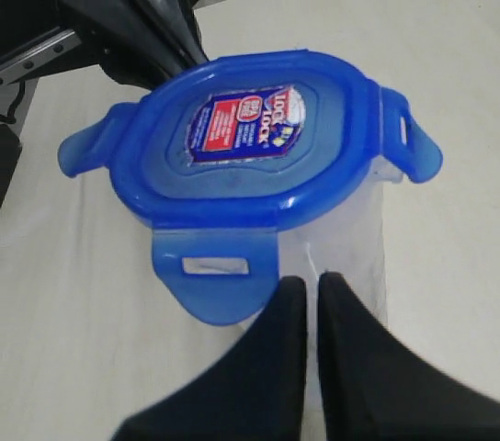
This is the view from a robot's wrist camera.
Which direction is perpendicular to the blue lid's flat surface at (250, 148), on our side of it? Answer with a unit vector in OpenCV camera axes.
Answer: x=-0.27, y=-0.61, z=-0.75
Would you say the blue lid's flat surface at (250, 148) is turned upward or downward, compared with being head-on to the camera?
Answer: upward
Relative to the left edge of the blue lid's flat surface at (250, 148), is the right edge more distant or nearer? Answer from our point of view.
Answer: nearer
